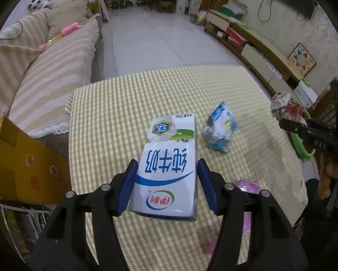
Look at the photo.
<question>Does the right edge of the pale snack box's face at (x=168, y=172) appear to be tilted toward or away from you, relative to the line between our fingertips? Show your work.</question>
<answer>Normal (right, down, forward): x=-0.24, y=-0.64, z=-0.73
Line between the fingertips: x=1.00, y=0.01, z=0.01
Result: Toward me</answer>
